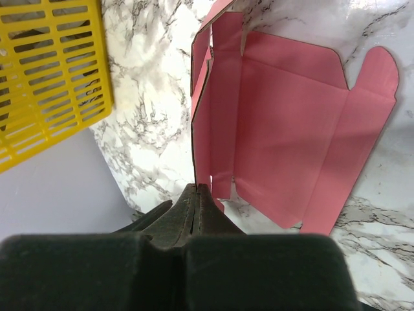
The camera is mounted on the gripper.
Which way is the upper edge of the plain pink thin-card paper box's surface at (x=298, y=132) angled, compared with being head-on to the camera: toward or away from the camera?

Toward

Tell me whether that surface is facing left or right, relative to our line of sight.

Left

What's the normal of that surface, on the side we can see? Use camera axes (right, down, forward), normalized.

x=-0.74, y=0.42, z=-0.53

